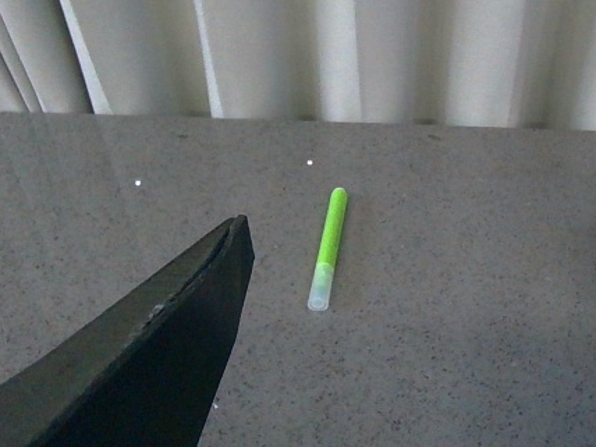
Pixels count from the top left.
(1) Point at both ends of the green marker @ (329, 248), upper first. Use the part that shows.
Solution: (342, 188) and (315, 310)
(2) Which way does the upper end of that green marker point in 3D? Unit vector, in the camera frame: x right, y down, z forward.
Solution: (0.19, -0.70, 0.69)
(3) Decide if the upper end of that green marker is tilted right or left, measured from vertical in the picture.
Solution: right
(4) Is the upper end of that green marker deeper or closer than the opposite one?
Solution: deeper
